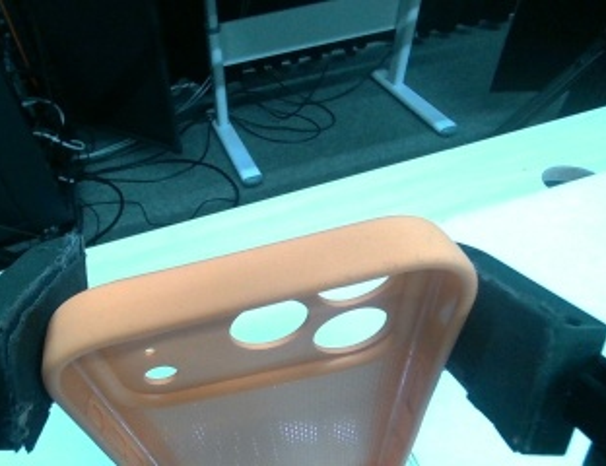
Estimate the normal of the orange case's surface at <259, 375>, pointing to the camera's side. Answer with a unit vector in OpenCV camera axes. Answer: (0.24, 0.64, -0.73)
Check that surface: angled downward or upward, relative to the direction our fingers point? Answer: Down
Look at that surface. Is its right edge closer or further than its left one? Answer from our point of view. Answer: Further
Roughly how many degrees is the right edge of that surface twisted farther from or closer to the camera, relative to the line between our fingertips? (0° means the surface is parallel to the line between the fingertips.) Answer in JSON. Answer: {"direction": "farther", "degrees": 5}
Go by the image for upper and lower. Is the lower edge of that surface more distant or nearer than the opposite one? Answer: More distant
